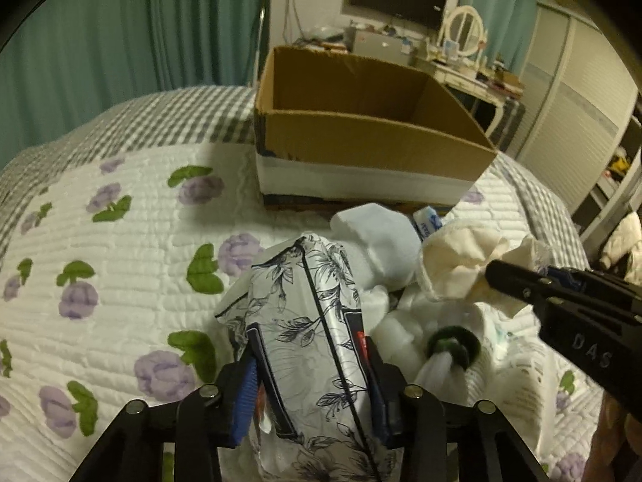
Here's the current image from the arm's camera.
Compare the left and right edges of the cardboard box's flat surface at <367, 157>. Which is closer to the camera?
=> left
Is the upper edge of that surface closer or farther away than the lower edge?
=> closer
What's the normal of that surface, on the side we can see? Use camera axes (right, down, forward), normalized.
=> x=0.13, y=0.82, z=-0.55
